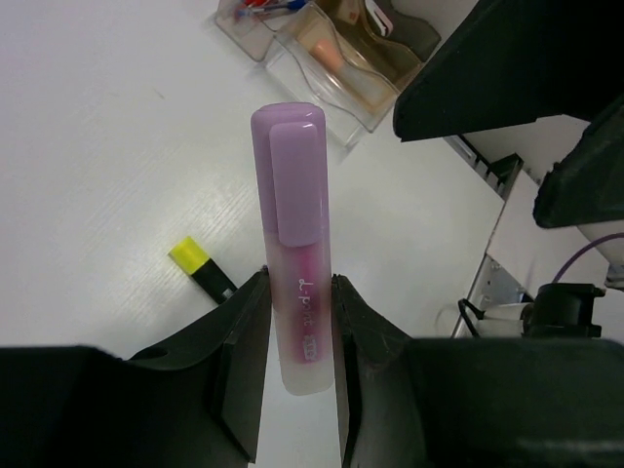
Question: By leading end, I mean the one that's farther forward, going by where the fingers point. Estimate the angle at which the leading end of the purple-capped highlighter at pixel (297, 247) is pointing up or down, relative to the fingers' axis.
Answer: up by 67 deg

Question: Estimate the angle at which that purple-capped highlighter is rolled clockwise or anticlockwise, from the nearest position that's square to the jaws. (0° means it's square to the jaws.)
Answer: anticlockwise by 1 deg

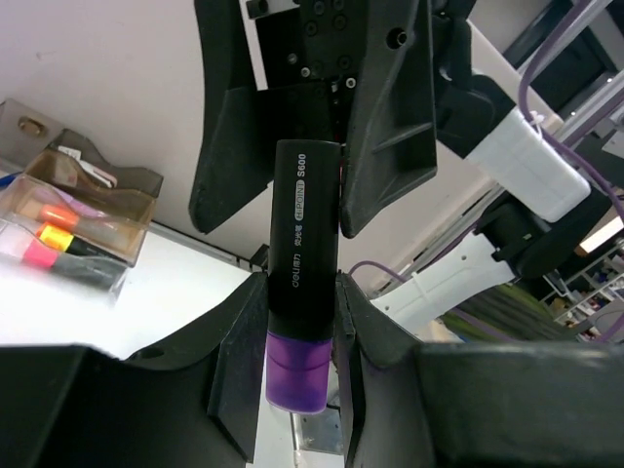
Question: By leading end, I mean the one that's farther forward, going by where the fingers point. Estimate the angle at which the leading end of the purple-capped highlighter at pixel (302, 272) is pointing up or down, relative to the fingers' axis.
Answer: up by 46 deg

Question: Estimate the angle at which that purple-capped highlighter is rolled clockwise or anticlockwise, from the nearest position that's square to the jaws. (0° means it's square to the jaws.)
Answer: clockwise by 5 deg

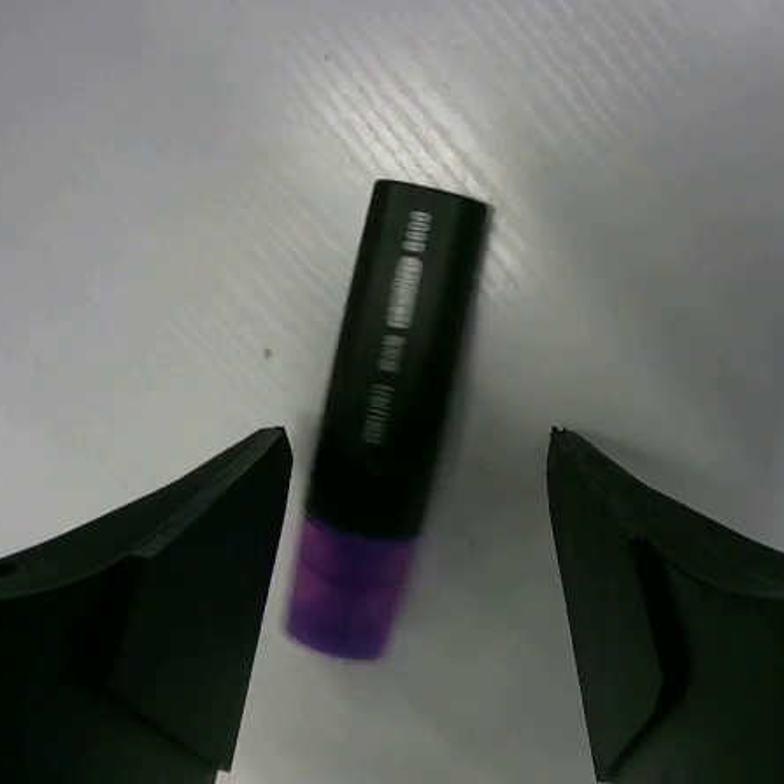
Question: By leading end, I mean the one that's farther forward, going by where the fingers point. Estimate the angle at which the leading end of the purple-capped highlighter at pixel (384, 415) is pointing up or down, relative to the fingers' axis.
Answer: up by 51 deg

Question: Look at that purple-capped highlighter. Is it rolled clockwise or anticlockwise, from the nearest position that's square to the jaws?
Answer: clockwise

